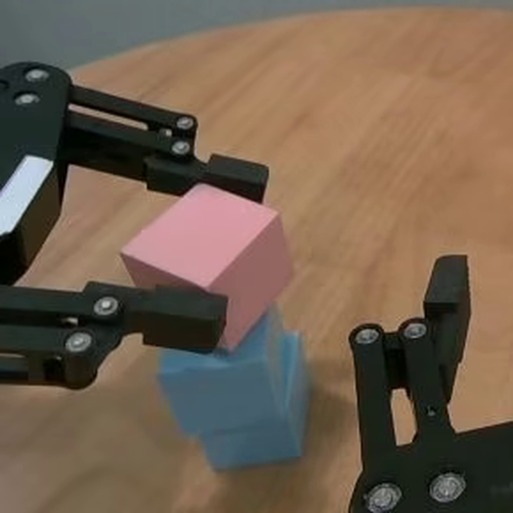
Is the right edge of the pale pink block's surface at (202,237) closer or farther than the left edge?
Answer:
closer
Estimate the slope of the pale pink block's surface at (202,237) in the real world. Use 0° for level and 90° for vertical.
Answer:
7°
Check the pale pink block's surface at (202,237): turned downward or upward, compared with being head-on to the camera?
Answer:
up
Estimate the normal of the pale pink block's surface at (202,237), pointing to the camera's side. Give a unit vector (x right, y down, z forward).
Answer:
[-0.19, -0.62, -0.76]
